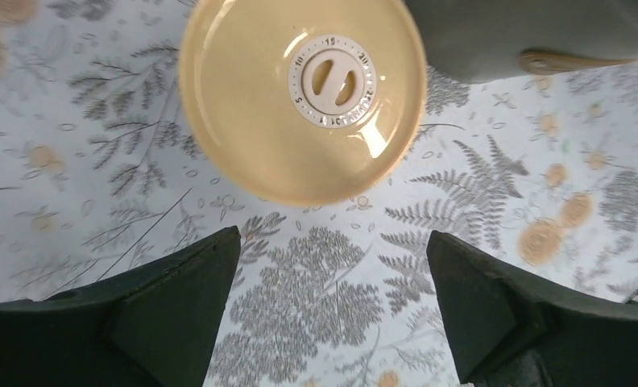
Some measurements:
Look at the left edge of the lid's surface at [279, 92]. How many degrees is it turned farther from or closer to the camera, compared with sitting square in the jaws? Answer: 18° closer to the camera.
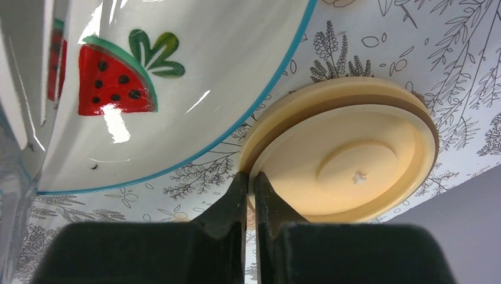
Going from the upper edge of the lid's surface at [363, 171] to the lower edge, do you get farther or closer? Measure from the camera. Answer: Farther.
